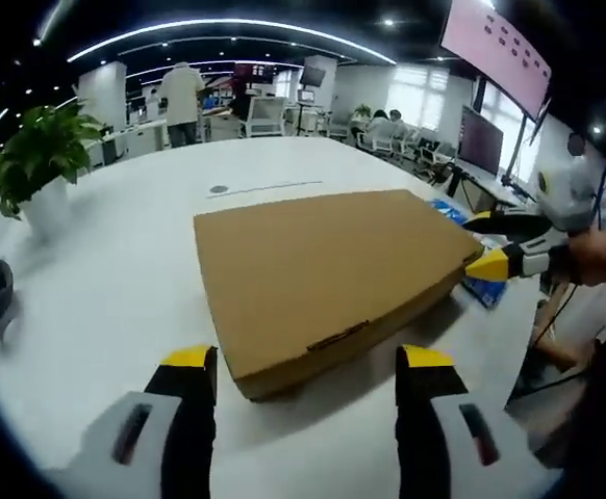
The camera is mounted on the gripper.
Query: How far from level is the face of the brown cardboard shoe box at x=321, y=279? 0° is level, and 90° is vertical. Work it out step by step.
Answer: Normal (right, down, forward): (0.14, -0.75, -0.65)
Up: (0.10, -0.77, -0.63)
Result: 3°
